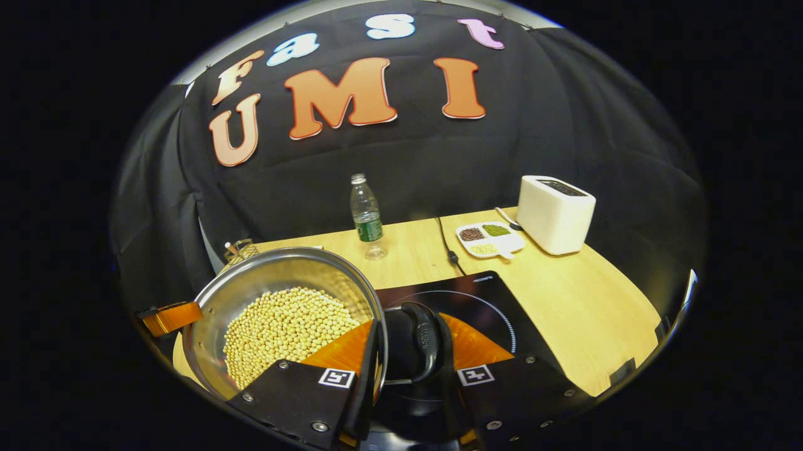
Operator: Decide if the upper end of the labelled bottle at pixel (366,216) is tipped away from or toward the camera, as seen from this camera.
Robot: toward
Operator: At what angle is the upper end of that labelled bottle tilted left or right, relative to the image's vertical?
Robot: 13 degrees left
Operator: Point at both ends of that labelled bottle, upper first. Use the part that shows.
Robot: (357,173) and (377,259)
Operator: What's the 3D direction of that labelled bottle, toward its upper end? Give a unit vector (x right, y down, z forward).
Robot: [-0.14, -0.93, -0.34]
